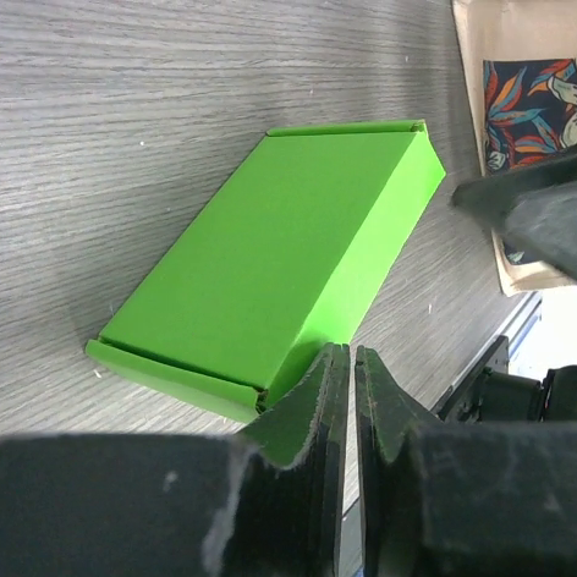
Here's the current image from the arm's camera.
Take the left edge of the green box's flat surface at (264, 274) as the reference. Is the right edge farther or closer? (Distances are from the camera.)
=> closer
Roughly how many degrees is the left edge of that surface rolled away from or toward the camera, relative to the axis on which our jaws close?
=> 19° away
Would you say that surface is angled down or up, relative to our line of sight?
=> up
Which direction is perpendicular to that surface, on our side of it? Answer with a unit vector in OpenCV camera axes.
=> [-0.41, -0.63, -0.66]
